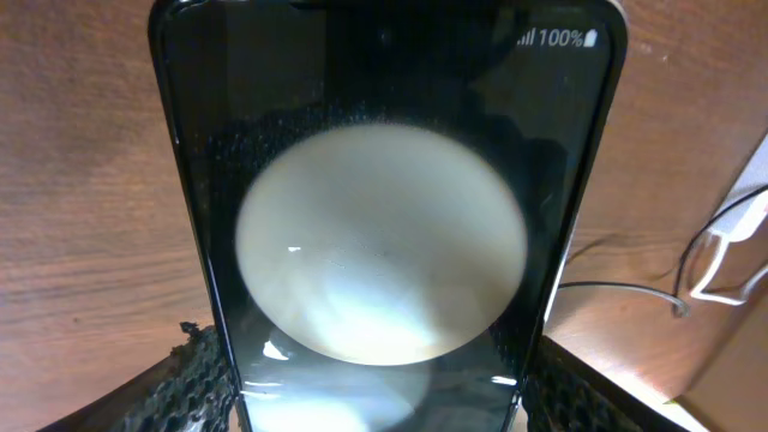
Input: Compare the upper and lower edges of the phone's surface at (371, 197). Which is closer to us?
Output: Upper
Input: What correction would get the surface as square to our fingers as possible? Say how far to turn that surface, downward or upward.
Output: Turn it 2 deg down
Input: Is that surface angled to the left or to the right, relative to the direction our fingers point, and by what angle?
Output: 0 deg
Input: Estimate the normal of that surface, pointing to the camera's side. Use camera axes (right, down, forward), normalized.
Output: (0.00, 0.41, -0.91)
